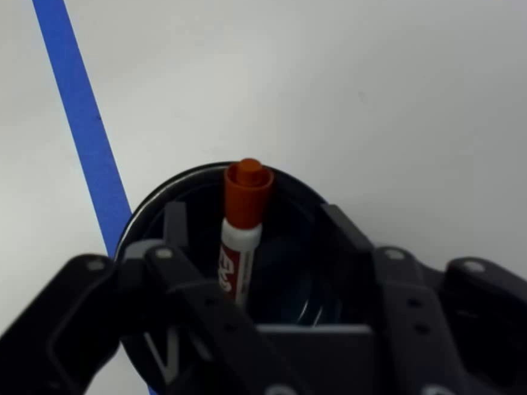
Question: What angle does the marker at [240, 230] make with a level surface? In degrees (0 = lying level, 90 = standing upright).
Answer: 44 deg.

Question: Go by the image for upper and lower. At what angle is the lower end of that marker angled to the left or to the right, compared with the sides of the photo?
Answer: To the left by 10 deg.

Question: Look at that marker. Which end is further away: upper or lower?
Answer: The lower end.

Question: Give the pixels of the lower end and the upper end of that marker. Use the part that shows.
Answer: [227, 304] and [253, 159]

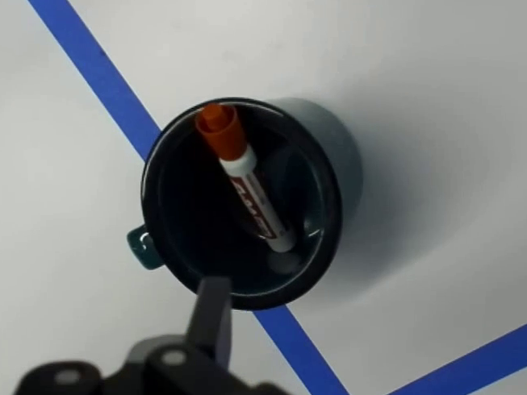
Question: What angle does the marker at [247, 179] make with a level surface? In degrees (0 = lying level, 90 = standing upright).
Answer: 44 deg.

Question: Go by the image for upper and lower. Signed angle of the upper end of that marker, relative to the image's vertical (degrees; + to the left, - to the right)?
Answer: 27

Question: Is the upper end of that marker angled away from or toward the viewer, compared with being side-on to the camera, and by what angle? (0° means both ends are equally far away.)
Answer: Toward the viewer by 51 deg.

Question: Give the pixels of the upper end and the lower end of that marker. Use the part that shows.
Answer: [208, 104] and [284, 253]

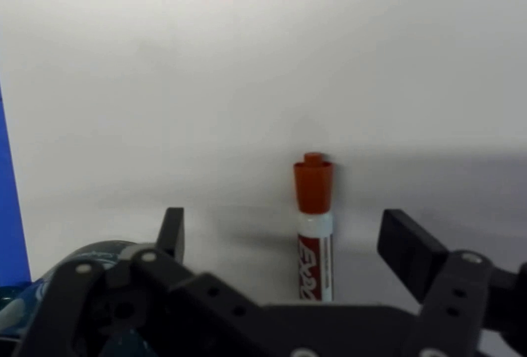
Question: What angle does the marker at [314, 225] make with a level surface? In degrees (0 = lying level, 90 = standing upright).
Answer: 2 deg.

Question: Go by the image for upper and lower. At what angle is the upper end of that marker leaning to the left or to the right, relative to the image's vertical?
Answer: To the left by 1 deg.

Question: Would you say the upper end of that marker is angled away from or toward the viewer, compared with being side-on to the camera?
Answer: Toward the viewer.

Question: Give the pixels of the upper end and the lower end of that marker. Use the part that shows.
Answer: [313, 152] and [316, 301]

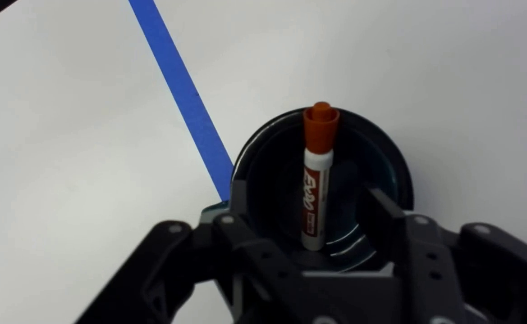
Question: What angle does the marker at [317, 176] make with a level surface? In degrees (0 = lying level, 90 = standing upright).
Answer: 45 deg.

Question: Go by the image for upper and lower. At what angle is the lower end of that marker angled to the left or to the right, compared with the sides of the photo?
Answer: To the left by 5 deg.

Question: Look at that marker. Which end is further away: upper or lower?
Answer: The lower end.

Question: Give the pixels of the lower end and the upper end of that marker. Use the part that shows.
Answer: [310, 250] and [323, 102]

